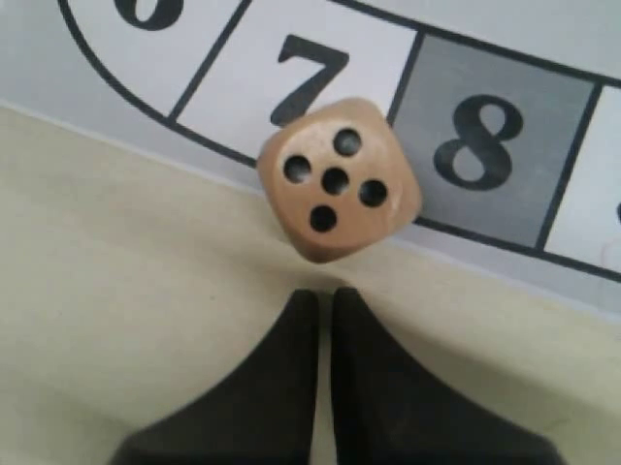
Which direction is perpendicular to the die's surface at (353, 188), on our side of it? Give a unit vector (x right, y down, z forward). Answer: x=-0.08, y=0.08, z=-0.99
